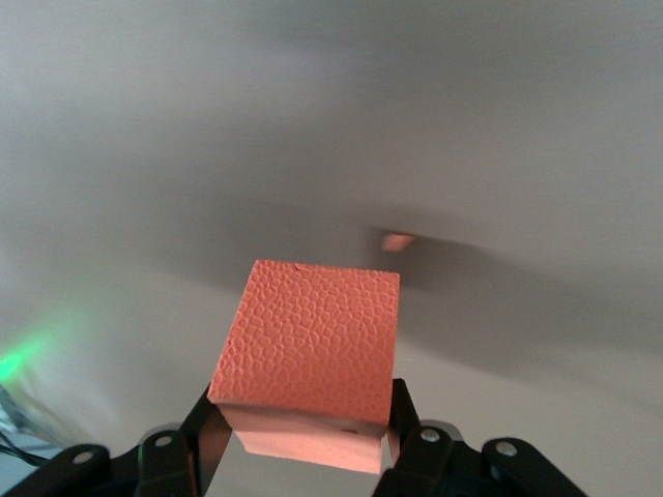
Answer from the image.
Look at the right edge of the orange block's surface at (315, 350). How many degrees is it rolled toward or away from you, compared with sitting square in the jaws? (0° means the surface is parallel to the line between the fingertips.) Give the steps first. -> Normal (right, down, forward): (-0.06, -0.66, -0.75)
Line between the fingertips: (1.00, -0.01, 0.00)
Result: 3 deg toward
